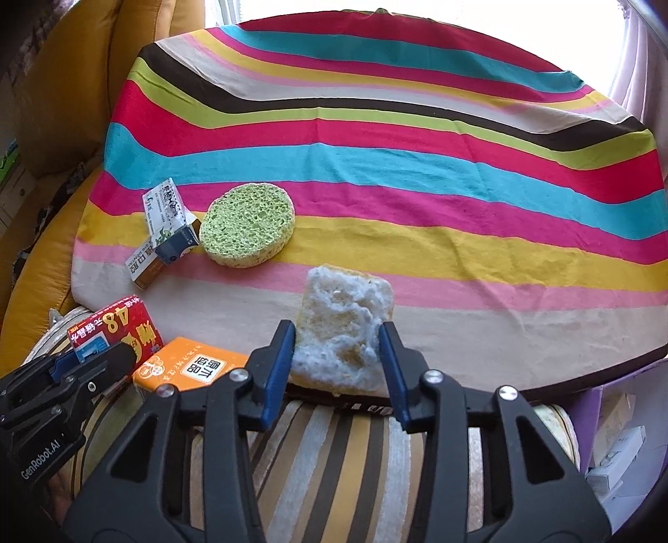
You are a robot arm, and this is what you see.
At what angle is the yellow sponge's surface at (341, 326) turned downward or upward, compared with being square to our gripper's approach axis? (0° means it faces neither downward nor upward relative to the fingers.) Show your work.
Normal (right, down, forward): (0.00, -0.42, -0.91)
Fingers: (0.01, -0.30, 0.95)
Result: 42 degrees upward

